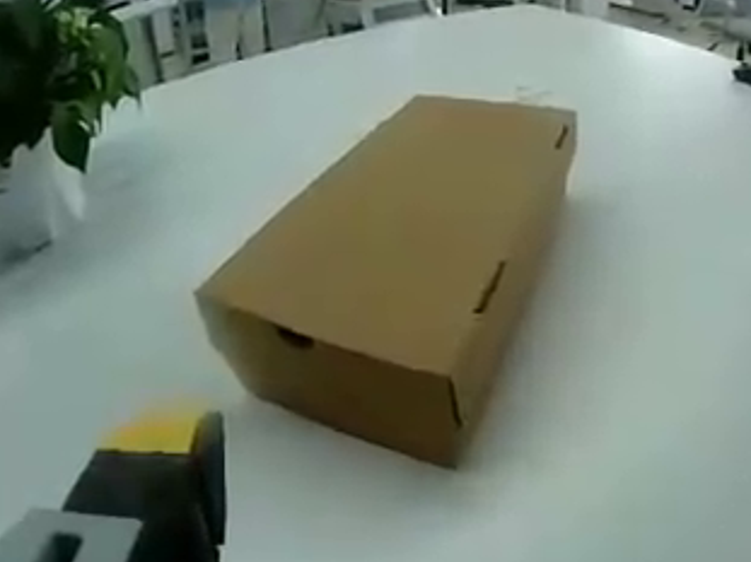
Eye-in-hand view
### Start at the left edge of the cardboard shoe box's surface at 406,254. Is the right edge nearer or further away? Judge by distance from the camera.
nearer

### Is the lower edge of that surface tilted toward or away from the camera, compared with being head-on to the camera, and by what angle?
toward by 52°

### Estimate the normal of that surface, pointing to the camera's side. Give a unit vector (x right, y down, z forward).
x=-0.16, y=-0.75, z=-0.64

